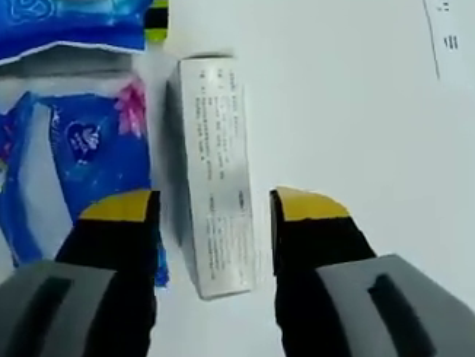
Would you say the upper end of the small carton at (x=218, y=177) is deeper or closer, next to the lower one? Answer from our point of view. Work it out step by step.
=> Ends: upper (x=209, y=56); lower (x=229, y=297)
Axis, lower to upper (right, down, forward): (-0.08, -0.98, -0.20)
Result: closer
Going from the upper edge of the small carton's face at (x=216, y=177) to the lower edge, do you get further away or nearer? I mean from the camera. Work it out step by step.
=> Normal (right, down, forward): (0.29, 0.17, -0.94)
Result: further away
